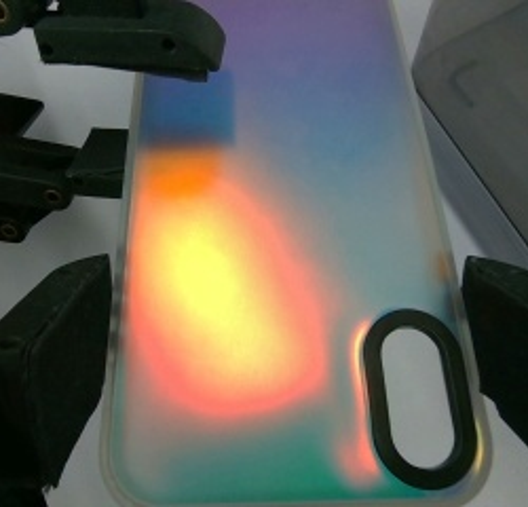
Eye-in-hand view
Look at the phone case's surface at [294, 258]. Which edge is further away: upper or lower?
Upper

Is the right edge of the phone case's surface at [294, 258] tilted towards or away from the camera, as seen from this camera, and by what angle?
Away by 4 degrees

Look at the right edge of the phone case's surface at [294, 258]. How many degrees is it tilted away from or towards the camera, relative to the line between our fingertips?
Towards by 3 degrees

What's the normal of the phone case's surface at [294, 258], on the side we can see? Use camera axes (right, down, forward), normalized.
x=0.00, y=-0.36, z=-0.93

